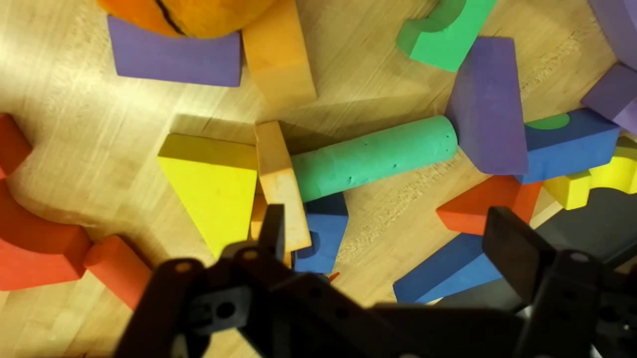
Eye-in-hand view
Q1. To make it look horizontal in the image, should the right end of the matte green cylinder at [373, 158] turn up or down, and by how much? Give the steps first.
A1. Ends: right [455, 133]; left [296, 182]
Result: Turn it down by 17 deg

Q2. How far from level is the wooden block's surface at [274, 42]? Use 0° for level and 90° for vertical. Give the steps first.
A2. Normal (right, down, forward): x=-0.03, y=0.22, z=-0.97
Up: x=0.10, y=0.59, z=-0.80
Result: 25 deg

